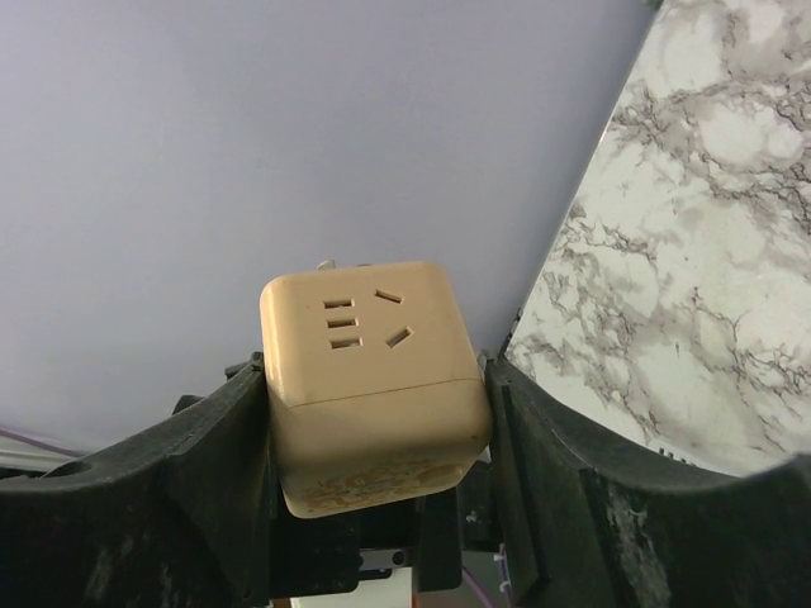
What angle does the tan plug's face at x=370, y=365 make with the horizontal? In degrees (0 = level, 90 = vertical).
73°.
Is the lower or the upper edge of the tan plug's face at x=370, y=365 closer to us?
Lower.
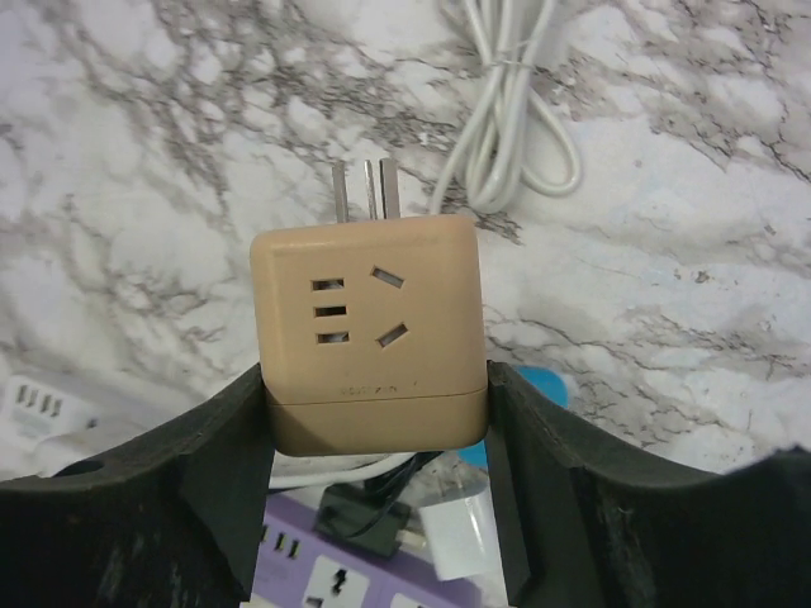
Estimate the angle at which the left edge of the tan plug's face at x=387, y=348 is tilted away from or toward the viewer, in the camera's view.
5° away.
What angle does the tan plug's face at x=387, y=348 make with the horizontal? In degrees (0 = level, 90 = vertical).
14°.
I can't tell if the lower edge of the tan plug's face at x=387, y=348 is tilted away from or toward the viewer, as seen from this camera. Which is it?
Away.
